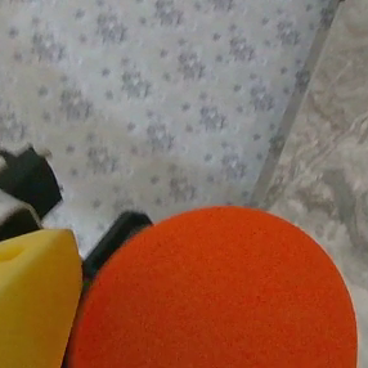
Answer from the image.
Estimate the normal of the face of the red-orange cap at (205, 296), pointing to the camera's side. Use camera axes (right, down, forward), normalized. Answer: (-0.16, -0.51, -0.84)
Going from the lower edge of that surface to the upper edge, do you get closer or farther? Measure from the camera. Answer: farther
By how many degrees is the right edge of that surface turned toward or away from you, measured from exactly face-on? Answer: toward by 8°
